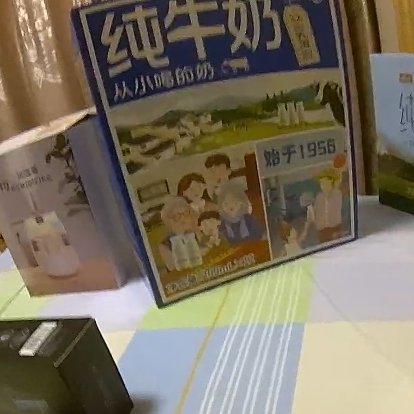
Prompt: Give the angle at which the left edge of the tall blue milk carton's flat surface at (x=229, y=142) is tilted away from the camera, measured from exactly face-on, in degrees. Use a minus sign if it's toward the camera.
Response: -21

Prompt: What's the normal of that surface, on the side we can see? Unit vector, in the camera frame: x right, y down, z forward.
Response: x=0.32, y=0.24, z=-0.92

